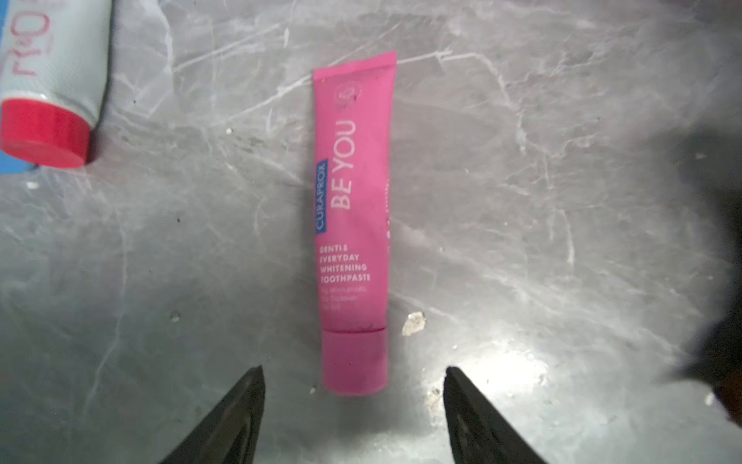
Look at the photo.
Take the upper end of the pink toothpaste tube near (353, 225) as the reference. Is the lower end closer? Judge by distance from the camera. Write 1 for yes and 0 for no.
1

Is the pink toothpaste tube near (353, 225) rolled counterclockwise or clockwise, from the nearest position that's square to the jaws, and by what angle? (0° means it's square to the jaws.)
0°

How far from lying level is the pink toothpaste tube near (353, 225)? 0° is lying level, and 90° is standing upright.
1°

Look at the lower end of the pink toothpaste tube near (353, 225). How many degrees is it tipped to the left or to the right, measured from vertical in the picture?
0°

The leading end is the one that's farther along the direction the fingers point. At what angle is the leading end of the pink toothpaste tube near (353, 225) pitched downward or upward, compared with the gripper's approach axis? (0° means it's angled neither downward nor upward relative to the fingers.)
up by 57°

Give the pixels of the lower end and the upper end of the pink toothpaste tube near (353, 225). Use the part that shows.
(353, 395) and (352, 50)

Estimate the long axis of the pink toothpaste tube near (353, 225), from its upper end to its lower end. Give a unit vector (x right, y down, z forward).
x=0.01, y=0.99, z=-0.12

